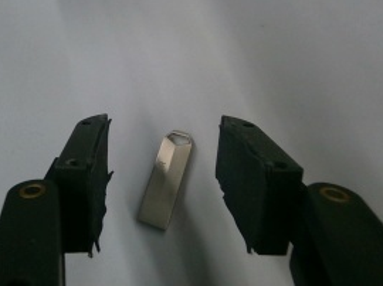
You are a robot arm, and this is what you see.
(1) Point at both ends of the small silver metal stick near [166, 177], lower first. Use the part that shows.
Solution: [150, 225] and [182, 131]
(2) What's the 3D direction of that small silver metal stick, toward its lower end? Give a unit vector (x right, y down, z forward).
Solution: [-0.29, 0.90, -0.32]
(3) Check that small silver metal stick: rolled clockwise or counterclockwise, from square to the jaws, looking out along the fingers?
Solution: clockwise
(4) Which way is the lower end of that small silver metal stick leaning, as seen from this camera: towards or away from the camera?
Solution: towards the camera
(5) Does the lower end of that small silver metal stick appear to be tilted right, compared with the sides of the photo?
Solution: nope
